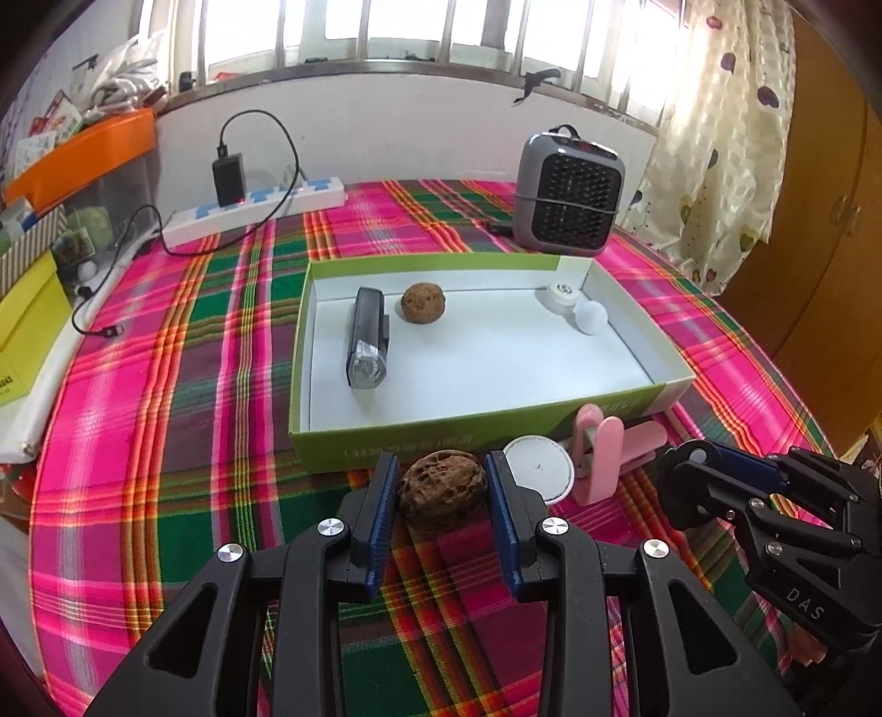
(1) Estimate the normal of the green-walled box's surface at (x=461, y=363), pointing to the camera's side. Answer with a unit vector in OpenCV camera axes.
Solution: (0.10, -0.70, -0.71)
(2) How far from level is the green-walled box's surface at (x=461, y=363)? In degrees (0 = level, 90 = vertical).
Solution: 0 deg
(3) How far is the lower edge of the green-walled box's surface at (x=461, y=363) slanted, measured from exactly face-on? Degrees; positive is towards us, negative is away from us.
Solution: 44
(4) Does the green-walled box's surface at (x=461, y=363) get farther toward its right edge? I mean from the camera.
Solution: yes
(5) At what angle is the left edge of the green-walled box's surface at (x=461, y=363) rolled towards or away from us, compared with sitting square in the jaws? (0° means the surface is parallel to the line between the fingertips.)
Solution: 5 deg towards us
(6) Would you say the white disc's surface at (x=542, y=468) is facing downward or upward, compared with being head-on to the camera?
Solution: upward
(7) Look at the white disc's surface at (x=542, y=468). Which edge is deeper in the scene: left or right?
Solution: the right edge
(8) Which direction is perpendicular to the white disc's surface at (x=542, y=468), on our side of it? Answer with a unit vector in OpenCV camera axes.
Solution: (0.11, -0.71, -0.69)
